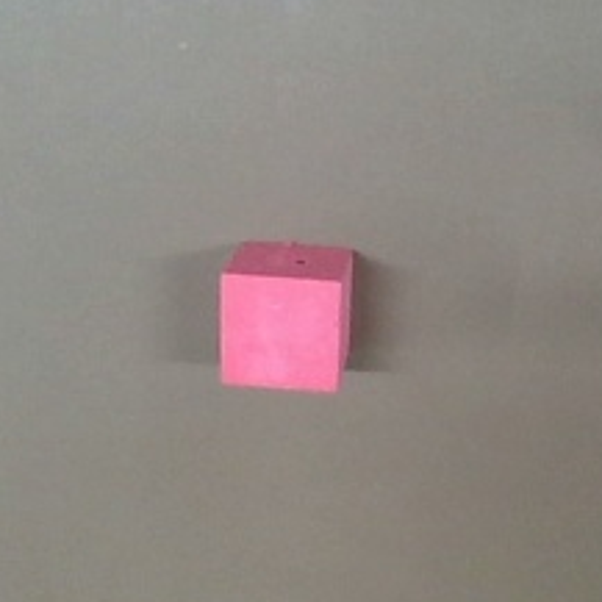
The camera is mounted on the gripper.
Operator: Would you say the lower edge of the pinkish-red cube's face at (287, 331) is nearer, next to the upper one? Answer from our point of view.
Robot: No.
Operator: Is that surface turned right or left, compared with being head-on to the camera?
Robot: Left.
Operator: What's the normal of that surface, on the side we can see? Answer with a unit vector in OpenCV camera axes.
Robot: (-0.15, 0.32, -0.93)
